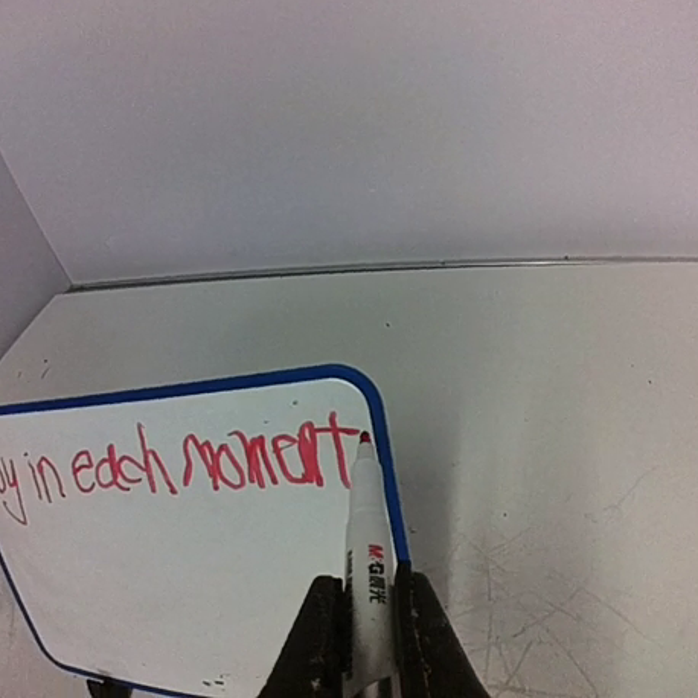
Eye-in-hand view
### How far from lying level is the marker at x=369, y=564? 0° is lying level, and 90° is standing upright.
23 deg

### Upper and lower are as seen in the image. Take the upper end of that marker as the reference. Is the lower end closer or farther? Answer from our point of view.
closer

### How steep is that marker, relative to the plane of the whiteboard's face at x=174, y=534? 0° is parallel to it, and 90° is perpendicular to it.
76 deg

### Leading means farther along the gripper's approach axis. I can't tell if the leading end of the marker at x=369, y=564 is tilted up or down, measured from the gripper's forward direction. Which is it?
down

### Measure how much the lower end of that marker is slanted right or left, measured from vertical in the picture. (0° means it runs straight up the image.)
2 deg right

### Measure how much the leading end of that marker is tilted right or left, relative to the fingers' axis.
1 deg left

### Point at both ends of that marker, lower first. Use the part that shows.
x=375, y=697 and x=364, y=432

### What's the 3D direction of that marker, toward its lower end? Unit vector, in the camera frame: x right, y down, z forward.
x=-0.01, y=0.31, z=-0.95

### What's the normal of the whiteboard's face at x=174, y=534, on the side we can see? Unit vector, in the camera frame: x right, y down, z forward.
x=-0.20, y=0.16, z=-0.97

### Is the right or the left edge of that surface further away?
left

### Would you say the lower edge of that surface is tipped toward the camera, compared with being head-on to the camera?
no

